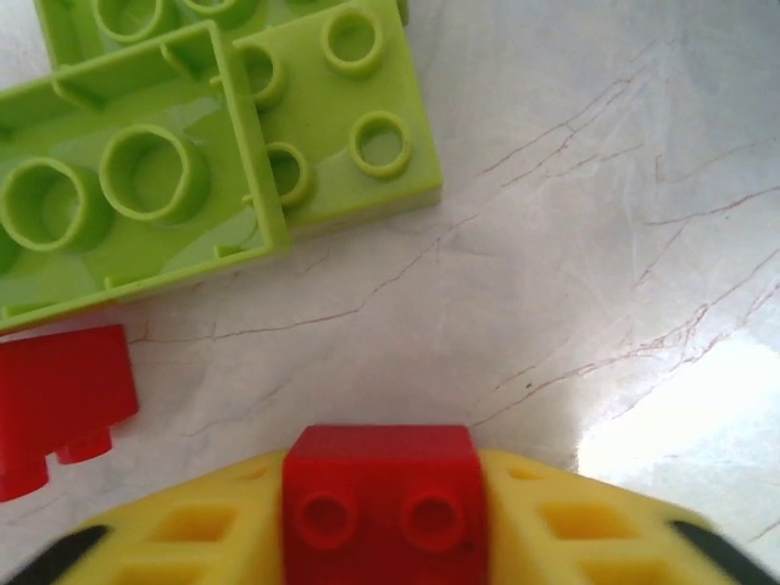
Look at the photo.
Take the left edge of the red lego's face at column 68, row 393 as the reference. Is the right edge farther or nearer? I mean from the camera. Farther
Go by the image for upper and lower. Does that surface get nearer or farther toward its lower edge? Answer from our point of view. Nearer
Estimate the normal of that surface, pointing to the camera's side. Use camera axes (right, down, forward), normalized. x=0.98, y=-0.18, z=-0.11
